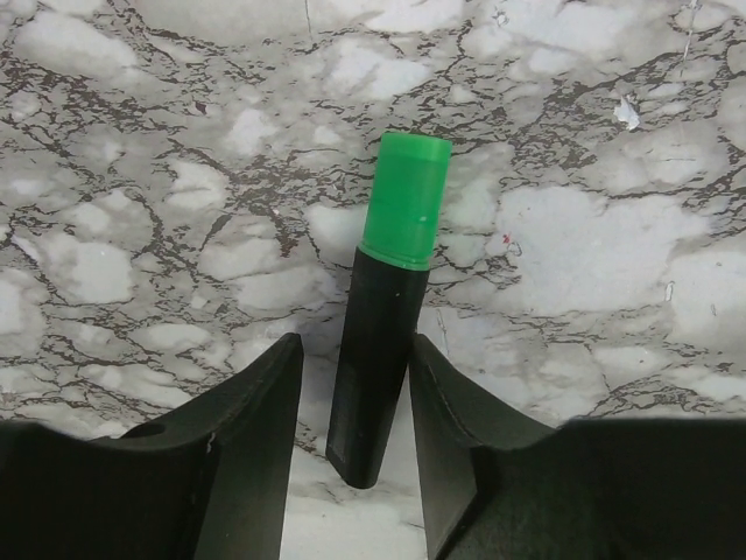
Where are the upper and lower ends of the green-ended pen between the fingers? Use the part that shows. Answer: 421,135 and 344,484
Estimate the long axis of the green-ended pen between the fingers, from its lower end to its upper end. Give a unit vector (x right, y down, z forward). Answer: x=0.20, y=-0.95, z=-0.26
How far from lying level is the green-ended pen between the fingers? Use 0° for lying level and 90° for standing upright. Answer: 1 degree.
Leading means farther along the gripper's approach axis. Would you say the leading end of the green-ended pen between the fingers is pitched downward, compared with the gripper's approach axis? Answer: No.
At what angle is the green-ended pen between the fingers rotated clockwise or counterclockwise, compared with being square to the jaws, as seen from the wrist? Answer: 14 degrees clockwise.
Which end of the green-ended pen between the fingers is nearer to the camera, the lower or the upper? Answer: The upper end.
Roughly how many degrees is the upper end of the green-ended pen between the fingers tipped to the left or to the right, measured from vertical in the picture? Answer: 12 degrees to the right.
